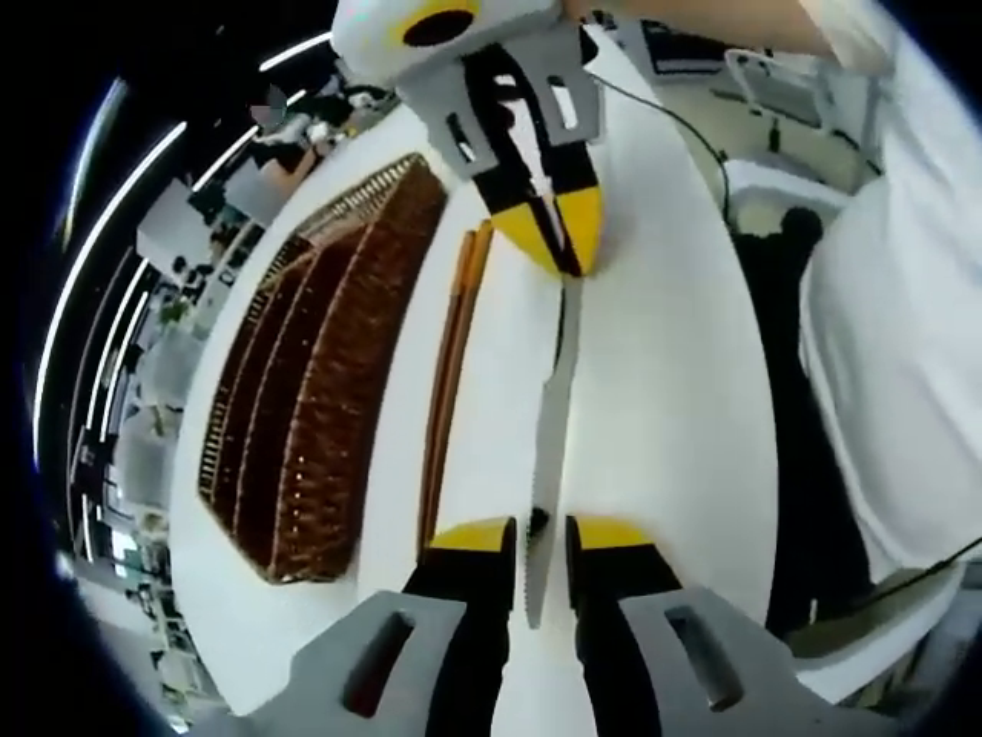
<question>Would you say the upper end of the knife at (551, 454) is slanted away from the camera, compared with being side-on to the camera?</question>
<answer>Yes</answer>
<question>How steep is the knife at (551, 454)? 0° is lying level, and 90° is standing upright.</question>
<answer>1°</answer>
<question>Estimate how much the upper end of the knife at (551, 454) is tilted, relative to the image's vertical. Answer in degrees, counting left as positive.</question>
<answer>-8</answer>
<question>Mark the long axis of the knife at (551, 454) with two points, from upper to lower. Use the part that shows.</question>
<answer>(572, 278) and (524, 627)</answer>
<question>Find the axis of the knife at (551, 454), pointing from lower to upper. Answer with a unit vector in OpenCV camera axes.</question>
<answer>[0.19, -0.91, 0.38]</answer>
